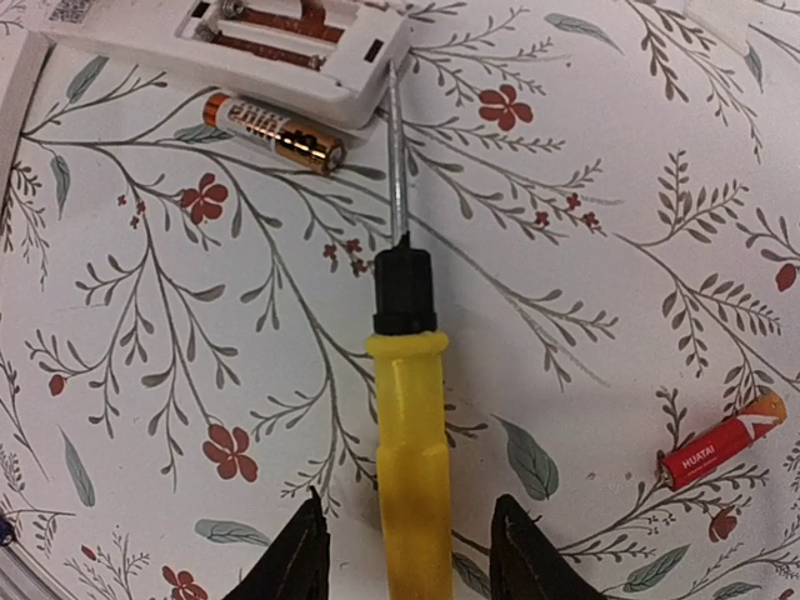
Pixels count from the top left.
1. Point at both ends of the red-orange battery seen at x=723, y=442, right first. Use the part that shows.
x=781, y=399 and x=663, y=479
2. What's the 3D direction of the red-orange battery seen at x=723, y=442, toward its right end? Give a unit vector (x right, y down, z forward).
(0.91, -0.40, -0.09)
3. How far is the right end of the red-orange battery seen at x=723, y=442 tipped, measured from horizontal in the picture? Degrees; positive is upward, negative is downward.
34
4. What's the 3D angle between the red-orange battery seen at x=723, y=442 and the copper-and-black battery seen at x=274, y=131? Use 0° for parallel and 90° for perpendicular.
52 degrees
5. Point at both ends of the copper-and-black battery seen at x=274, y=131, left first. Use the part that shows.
x=206, y=102 and x=342, y=162
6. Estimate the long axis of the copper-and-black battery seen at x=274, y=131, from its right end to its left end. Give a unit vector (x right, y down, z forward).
(-0.87, -0.48, 0.09)
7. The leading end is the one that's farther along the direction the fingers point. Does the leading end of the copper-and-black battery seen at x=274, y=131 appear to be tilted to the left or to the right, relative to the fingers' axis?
to the left
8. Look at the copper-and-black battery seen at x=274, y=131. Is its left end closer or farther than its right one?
farther
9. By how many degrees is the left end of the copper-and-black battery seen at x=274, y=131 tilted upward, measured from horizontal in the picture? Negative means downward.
24
